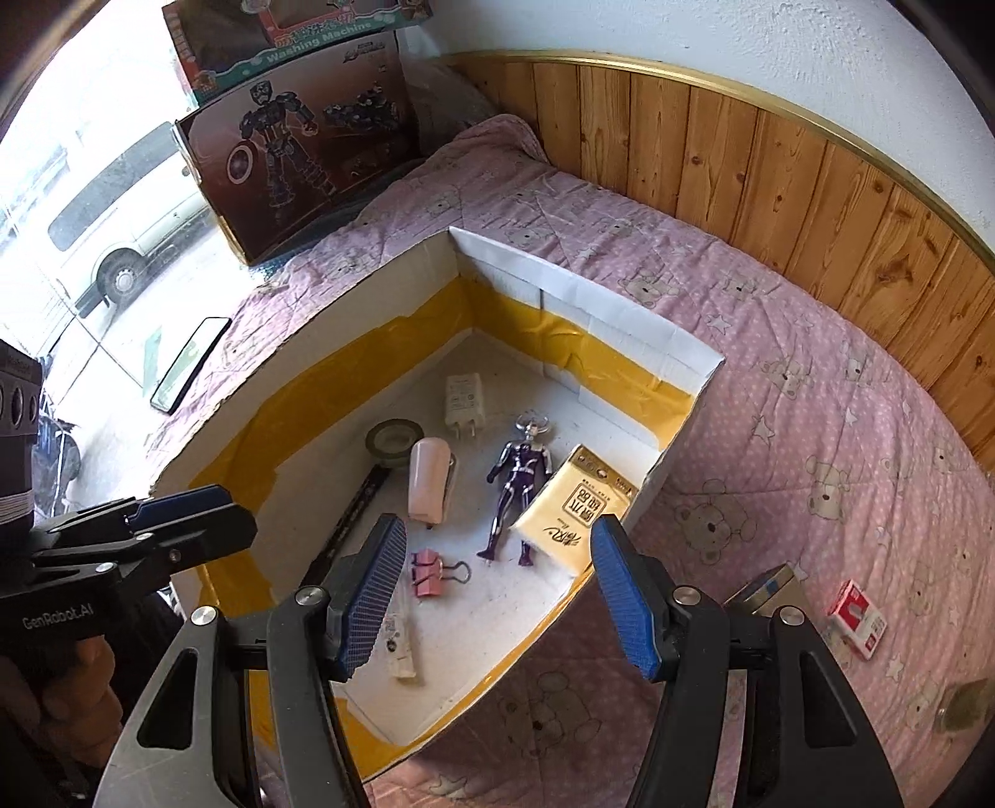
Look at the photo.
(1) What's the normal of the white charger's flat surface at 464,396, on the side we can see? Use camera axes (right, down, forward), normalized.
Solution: [-0.08, -0.56, -0.82]
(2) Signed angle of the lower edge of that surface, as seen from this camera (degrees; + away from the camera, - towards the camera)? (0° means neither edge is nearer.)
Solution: -36
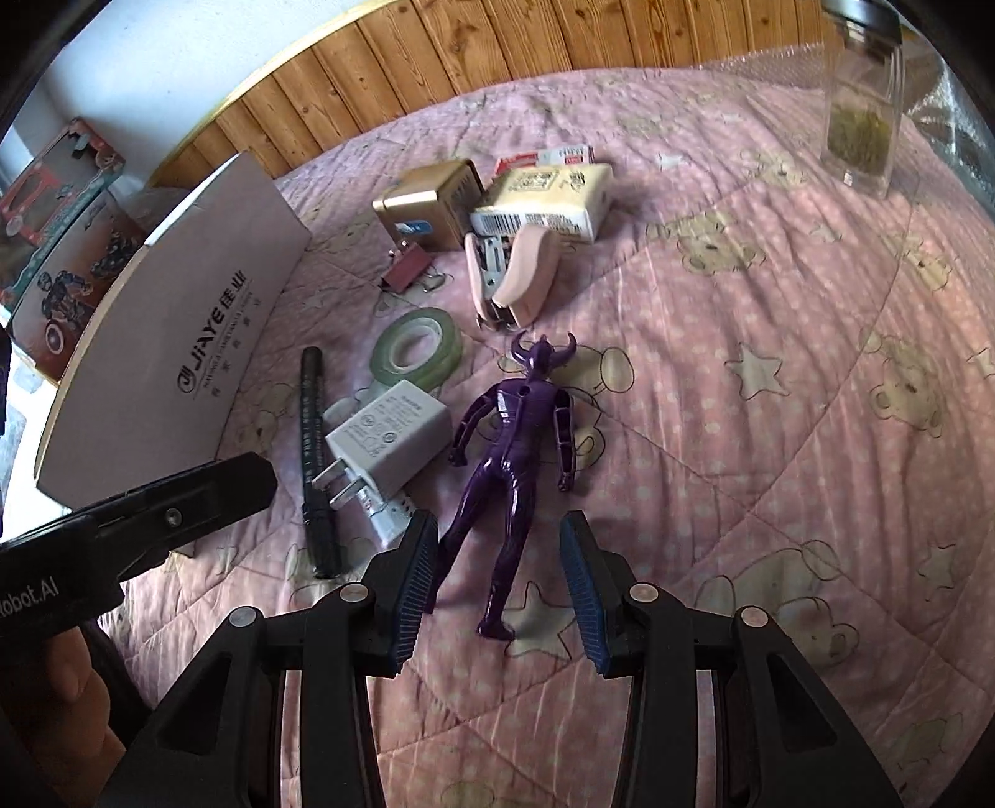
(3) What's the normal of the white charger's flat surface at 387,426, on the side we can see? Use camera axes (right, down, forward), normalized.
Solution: [0.01, -0.67, -0.74]
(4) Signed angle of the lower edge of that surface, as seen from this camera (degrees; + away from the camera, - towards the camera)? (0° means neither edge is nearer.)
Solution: -40
